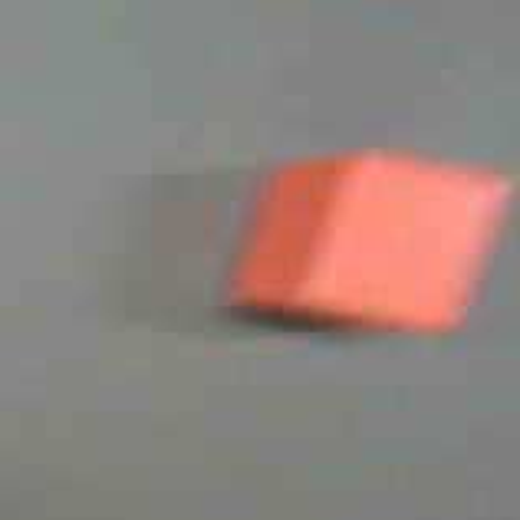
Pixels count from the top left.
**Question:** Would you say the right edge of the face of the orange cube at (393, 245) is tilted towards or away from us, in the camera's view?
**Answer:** Away from us

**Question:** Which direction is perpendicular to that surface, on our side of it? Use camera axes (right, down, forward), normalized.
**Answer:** [0.47, 0.07, -0.88]

